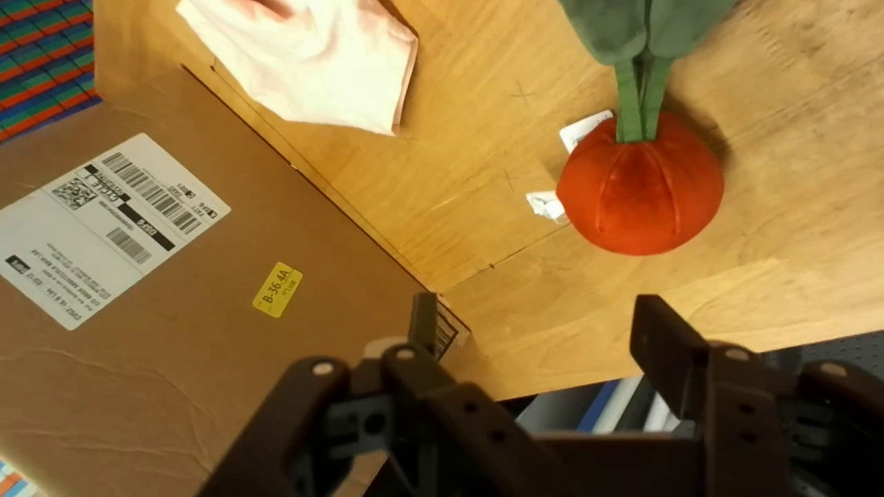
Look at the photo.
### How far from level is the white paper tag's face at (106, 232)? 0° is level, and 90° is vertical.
88°

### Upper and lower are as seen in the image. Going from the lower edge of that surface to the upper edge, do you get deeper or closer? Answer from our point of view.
deeper

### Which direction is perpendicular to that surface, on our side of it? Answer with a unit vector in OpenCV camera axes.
(0.48, -0.42, -0.77)

